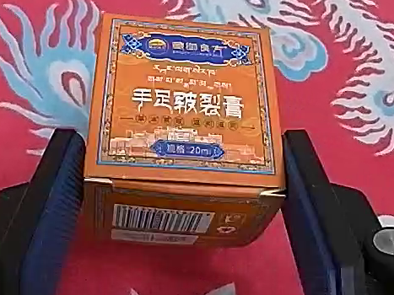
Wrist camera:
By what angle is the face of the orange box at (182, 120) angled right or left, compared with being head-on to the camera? right by 9 deg
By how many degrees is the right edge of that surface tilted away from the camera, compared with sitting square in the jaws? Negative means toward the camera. 8
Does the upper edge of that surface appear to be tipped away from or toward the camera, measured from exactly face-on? away
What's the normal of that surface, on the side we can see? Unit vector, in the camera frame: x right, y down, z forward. x=0.16, y=-0.42, z=-0.89
